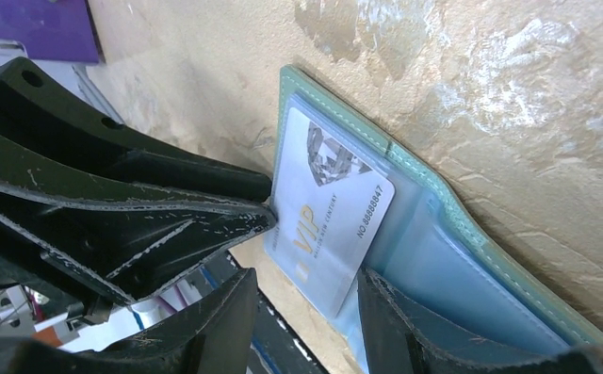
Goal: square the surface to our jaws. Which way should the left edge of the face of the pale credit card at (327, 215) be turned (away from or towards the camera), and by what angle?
Turn it towards the camera by 49 deg.

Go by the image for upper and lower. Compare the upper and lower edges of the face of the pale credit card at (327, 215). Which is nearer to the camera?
Upper.

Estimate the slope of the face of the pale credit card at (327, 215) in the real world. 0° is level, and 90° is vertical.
4 deg.

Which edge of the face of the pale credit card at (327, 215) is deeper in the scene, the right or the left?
Left.

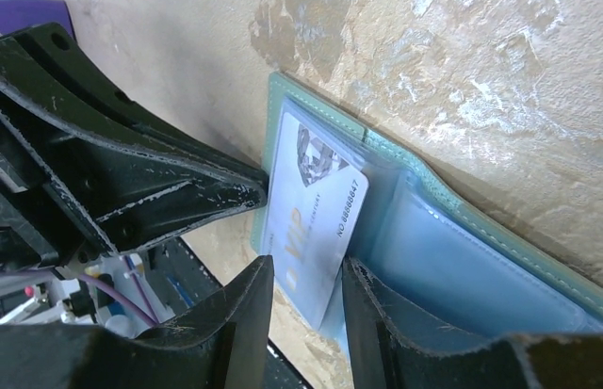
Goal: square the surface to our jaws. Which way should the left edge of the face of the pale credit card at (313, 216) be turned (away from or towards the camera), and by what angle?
Turn it towards the camera by 53 deg.

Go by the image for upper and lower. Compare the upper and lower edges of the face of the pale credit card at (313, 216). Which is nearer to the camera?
Upper.

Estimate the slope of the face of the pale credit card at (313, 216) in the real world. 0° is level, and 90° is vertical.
4 deg.

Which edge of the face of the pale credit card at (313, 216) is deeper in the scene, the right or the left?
Left.

